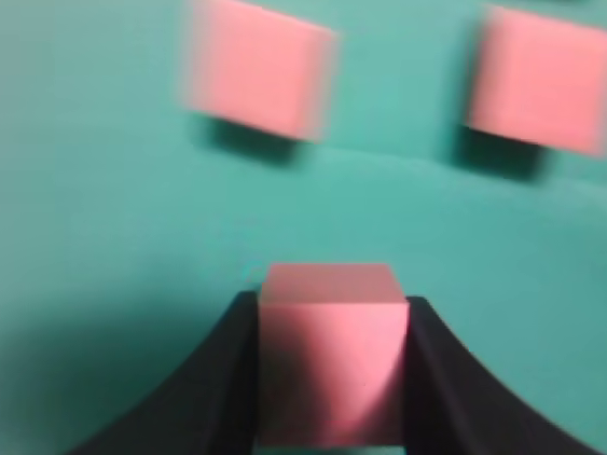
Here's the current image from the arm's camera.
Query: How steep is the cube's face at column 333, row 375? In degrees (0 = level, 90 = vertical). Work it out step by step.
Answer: Normal (right, down, forward): (0.03, 0.23, -0.97)
Up: (-0.10, 0.30, -0.95)
Result: 9°.
